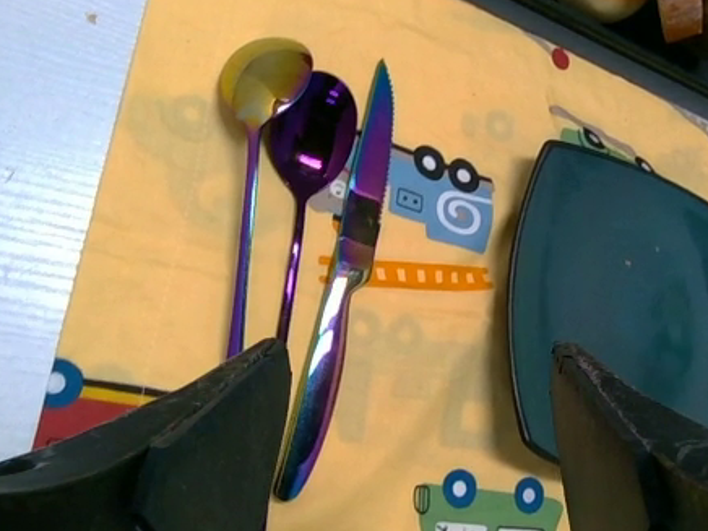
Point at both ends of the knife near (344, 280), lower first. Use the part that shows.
(291, 501) and (396, 64)
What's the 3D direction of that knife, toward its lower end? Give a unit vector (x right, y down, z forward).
(-0.22, 0.93, -0.31)
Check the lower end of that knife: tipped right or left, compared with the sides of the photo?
Left.
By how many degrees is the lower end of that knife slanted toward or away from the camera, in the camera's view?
19 degrees toward.
